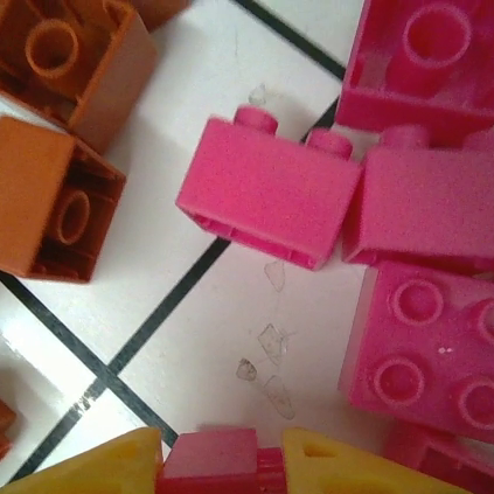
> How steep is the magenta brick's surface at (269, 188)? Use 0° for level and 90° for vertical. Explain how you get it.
Normal (right, down, forward): (-0.10, -0.13, -0.99)
Up: (-0.08, -0.13, -0.99)
Result: 1 degree
